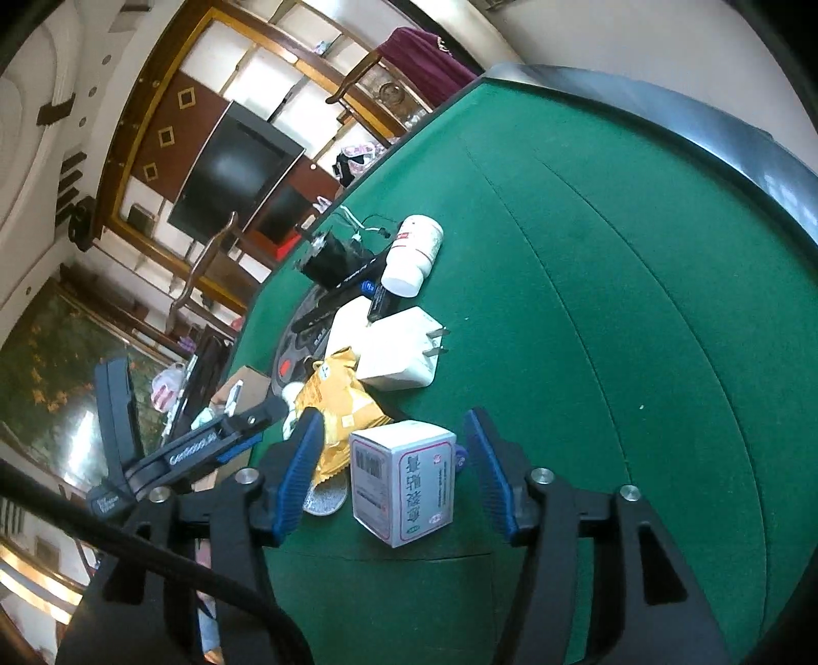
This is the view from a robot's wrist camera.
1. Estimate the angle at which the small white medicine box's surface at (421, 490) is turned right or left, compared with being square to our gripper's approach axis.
32 deg right
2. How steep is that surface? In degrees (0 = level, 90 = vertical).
85 deg
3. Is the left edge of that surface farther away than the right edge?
No
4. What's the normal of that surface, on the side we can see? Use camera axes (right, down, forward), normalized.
x=0.55, y=0.01, z=-0.83
